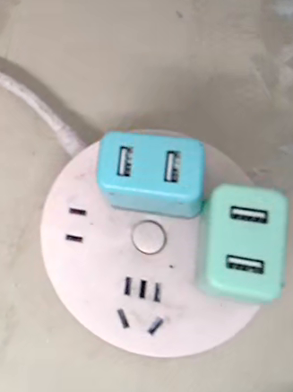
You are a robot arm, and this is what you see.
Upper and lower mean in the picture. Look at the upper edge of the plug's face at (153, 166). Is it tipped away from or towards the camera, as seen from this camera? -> Away
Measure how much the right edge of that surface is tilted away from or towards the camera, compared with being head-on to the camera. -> Towards by 3 degrees
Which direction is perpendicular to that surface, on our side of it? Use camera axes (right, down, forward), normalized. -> [-0.07, -0.22, -0.97]
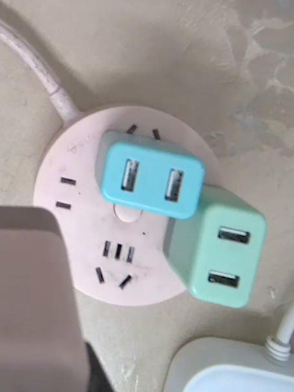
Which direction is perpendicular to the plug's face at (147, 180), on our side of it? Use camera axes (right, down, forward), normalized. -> [0.14, 0.21, -0.97]
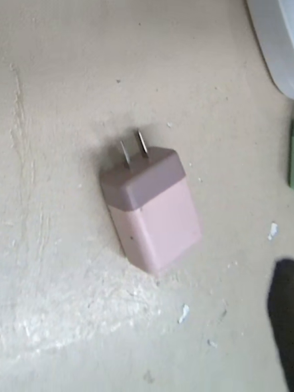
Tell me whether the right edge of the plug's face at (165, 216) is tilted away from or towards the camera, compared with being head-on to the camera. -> Away
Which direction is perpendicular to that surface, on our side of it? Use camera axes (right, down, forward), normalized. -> [0.56, 0.16, -0.81]
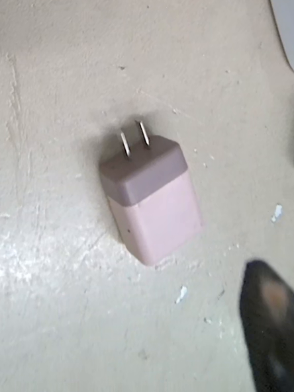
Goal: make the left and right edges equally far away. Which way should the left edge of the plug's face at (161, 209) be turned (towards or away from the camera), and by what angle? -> Turn it away from the camera by 34 degrees
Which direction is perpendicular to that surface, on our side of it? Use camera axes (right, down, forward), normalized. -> [0.51, 0.29, -0.81]
